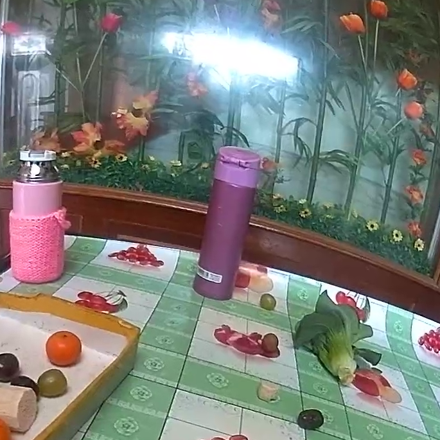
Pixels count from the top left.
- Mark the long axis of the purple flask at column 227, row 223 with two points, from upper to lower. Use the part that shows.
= column 240, row 146 and column 210, row 299
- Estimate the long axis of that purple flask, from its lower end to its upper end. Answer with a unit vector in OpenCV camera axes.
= (0.21, -0.96, -0.18)
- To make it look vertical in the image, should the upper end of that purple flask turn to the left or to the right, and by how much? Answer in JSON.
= {"turn": "left", "degrees": 11}
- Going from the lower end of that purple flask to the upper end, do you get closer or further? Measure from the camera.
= closer
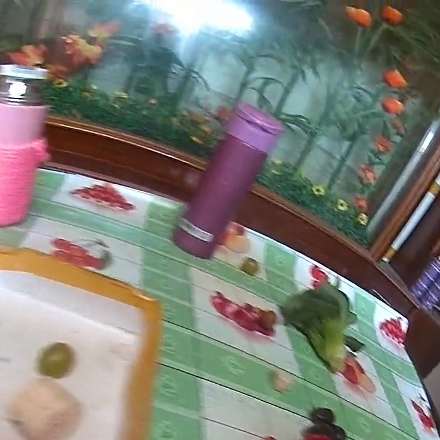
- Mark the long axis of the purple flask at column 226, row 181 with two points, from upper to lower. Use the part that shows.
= column 261, row 110 and column 190, row 253
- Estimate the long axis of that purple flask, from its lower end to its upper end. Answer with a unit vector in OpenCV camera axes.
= (0.44, -0.85, -0.27)
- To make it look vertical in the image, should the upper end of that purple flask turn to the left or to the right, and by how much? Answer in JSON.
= {"turn": "left", "degrees": 26}
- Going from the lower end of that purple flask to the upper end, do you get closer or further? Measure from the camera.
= closer
